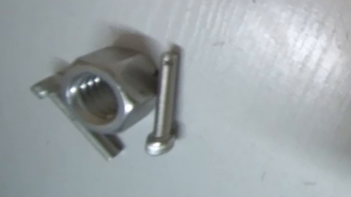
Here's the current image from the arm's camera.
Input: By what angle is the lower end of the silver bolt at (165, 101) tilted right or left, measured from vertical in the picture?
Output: left by 6°
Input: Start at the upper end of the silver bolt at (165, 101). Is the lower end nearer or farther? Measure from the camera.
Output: farther
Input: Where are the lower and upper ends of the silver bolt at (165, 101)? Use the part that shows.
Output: (159, 155) and (170, 51)
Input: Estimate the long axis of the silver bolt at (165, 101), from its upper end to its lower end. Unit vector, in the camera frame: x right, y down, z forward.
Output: [0.00, 0.85, 0.53]
